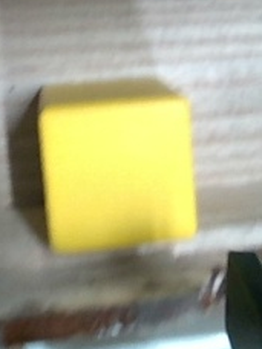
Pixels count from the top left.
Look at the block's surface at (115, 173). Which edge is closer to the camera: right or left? left
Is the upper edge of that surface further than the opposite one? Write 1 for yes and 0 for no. 0
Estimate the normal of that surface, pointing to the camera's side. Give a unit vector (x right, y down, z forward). [0.18, 0.32, -0.93]
